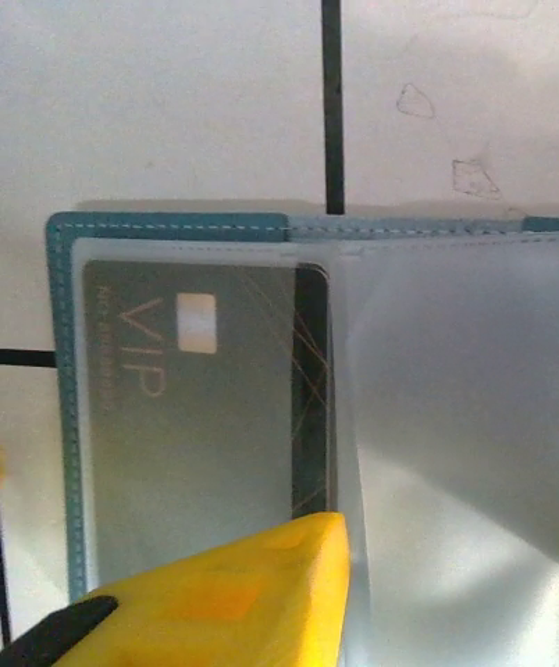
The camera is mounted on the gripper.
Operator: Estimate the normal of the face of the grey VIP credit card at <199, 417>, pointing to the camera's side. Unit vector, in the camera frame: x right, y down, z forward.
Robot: x=-0.63, y=0.11, z=-0.77
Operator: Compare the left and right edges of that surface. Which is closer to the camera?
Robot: The right edge.
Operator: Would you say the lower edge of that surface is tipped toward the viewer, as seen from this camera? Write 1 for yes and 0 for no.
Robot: 0
